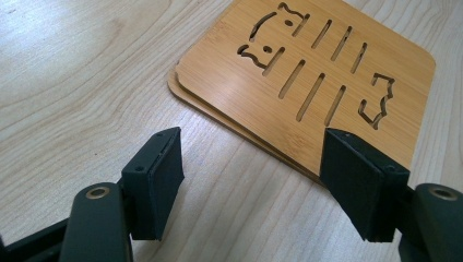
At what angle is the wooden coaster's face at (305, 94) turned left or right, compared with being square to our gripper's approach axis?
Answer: Right by 14°.
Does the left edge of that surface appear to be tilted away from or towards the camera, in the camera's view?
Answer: Towards.
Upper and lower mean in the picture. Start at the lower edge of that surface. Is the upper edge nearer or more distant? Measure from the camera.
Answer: More distant.
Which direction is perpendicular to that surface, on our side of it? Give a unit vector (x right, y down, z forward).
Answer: (0.18, -0.39, -0.90)
